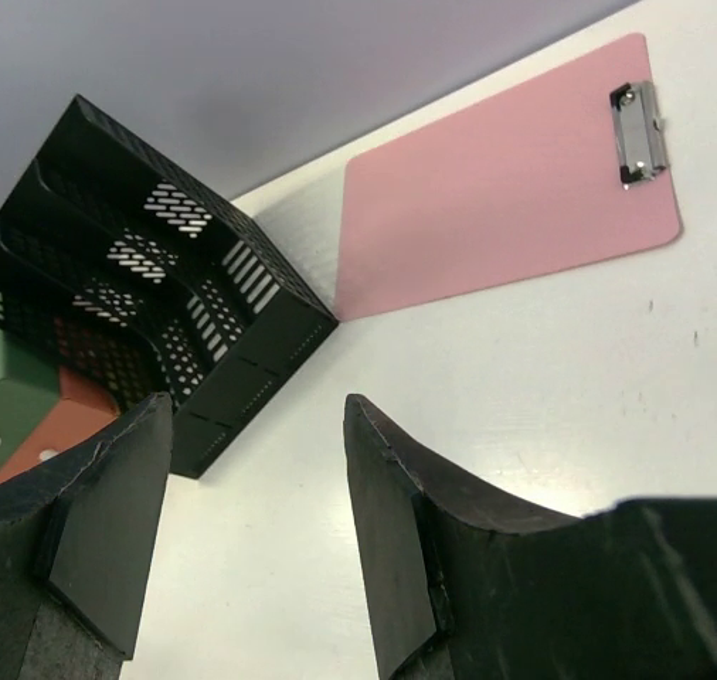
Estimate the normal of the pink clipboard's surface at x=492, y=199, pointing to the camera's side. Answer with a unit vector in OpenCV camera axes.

[-0.55, -0.36, -0.75]

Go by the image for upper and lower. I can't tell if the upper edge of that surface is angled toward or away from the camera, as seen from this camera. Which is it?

Away.

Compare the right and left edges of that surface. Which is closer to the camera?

Right.

